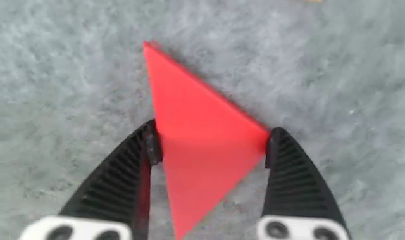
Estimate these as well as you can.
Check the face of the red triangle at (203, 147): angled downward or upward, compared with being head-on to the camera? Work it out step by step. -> Normal (right, down, forward): [-0.01, 0.53, -0.85]
Result: Down.
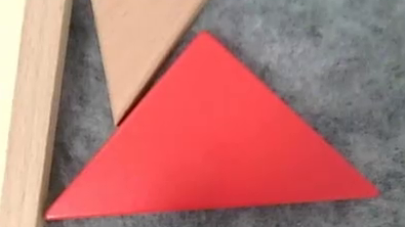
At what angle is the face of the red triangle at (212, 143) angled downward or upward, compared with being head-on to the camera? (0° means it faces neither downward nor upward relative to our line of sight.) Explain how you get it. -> Normal (right, down, forward): [0.06, -0.08, -1.00]
Result: Up by 1°.
